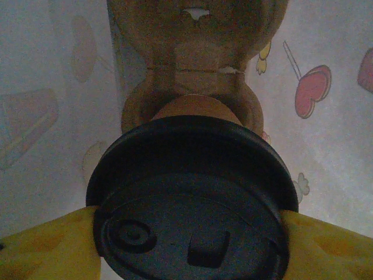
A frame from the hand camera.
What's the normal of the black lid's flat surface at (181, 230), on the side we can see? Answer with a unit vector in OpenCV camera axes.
x=-0.08, y=0.47, z=-0.88
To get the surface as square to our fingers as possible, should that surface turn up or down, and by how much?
Turn it up by 1 deg.
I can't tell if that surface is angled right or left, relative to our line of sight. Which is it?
Left.
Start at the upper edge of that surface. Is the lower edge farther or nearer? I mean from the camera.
Farther.
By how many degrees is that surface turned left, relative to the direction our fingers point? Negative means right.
3
